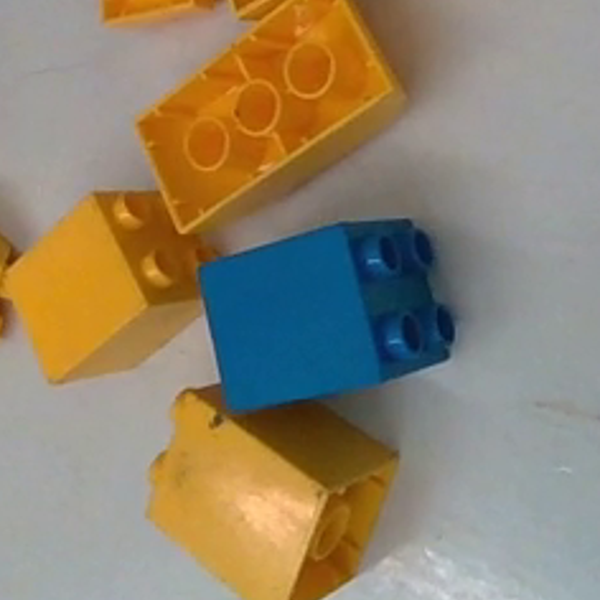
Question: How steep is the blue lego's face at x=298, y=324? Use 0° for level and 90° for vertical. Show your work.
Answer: Normal (right, down, forward): x=-0.51, y=0.09, z=-0.85
Up: x=-0.52, y=0.09, z=-0.85
Result: 0 degrees

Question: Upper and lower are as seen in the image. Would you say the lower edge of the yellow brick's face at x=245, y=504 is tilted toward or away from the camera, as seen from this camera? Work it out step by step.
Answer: Normal (right, down, forward): x=-0.51, y=0.08, z=-0.86
Result: Away

